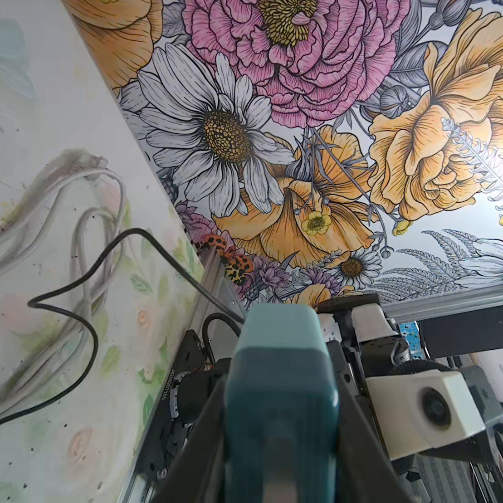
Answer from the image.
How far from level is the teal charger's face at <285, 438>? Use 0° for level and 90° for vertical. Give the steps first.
Normal (right, down, forward): x=-0.09, y=0.22, z=-0.97
Up: x=0.92, y=-0.22, z=-0.31
Result: 80 deg

